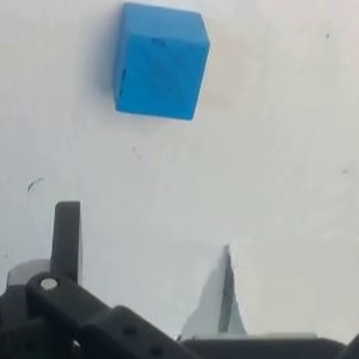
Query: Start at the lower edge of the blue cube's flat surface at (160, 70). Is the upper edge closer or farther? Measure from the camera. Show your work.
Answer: Normal (right, down, forward): (0.06, 0.49, -0.87)
Result: Closer.
